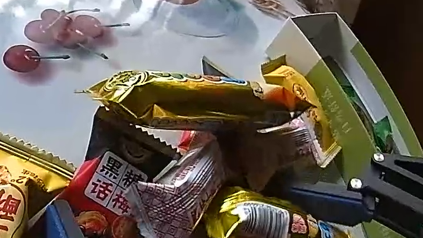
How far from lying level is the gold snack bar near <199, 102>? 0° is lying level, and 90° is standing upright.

3°

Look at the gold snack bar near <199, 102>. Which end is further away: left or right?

the right end

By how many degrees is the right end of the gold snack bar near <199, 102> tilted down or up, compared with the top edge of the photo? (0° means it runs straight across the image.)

down by 3°

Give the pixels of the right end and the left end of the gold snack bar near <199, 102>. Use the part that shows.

<309, 109> and <85, 96>

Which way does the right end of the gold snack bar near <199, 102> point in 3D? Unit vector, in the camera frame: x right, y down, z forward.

(0.79, 0.02, 0.62)

